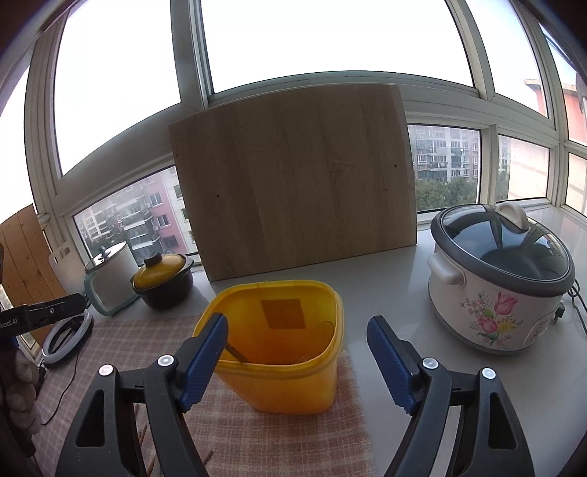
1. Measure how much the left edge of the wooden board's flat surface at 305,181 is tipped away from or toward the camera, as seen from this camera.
toward by 4 deg
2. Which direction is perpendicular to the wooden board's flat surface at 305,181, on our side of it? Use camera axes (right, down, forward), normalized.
x=0.02, y=0.30, z=-0.95
